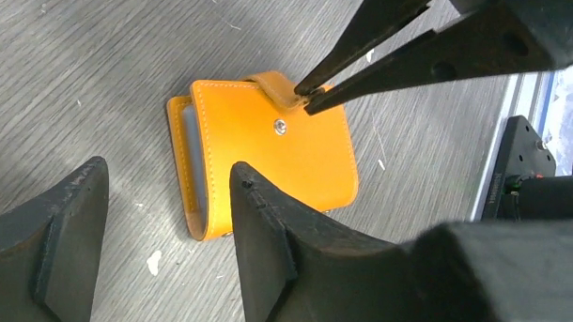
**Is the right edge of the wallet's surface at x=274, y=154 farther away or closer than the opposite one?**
farther away

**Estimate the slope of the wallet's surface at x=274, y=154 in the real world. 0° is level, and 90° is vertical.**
2°

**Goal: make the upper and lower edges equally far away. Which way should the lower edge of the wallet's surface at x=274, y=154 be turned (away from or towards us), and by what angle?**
turn it 11° away from us

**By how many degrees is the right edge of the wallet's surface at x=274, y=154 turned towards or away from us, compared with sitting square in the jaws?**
30° away from us

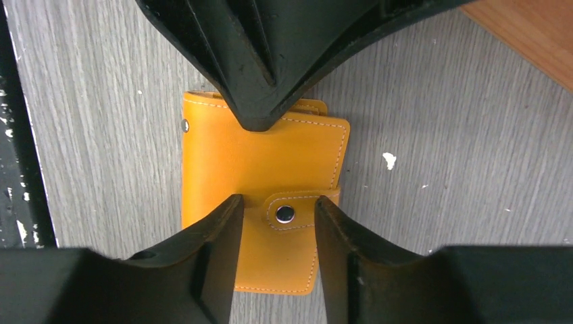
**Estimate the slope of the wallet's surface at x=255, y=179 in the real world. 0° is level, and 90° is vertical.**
1°

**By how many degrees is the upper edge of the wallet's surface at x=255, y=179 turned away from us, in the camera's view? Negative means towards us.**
-19

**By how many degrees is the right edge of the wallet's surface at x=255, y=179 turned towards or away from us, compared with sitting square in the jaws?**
2° away from us

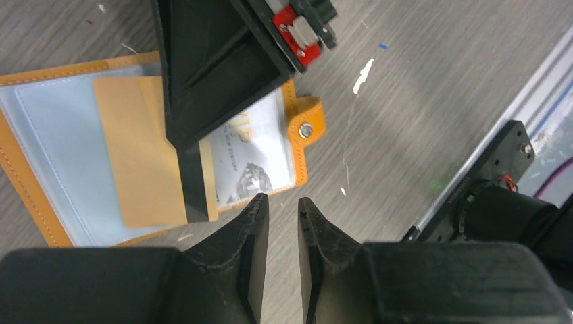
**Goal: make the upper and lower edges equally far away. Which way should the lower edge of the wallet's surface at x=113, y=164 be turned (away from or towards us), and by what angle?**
turn it 19° towards us

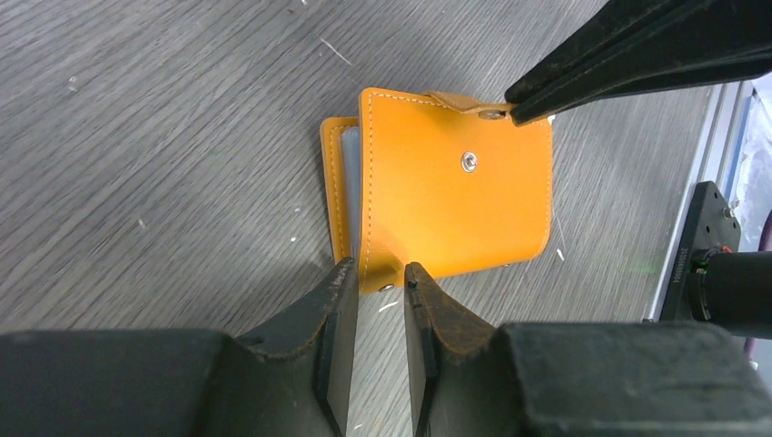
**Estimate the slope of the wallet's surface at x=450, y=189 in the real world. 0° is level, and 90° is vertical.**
11°

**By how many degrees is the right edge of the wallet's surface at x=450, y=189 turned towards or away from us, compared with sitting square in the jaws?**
28° away from us

